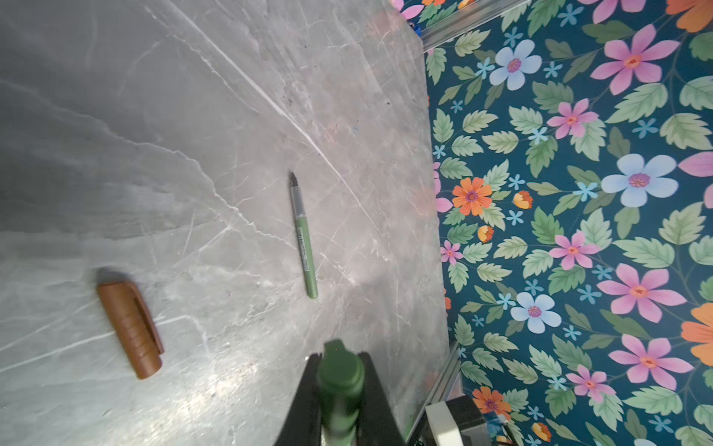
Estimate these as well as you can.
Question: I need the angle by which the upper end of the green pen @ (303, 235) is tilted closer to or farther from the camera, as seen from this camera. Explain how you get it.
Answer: Ends: upper (292, 171); lower (313, 298)
Axis, lower to upper (right, down, forward): [-0.16, -0.98, -0.09]
Result: 6 degrees closer

